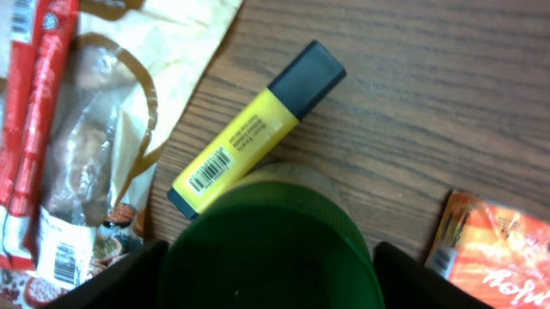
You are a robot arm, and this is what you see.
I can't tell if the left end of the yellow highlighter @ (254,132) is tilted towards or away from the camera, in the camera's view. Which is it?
away
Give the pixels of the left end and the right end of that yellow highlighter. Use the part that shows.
(176,208) and (332,56)
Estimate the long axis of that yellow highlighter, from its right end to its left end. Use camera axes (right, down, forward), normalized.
x=-0.72, y=0.68, z=0.14
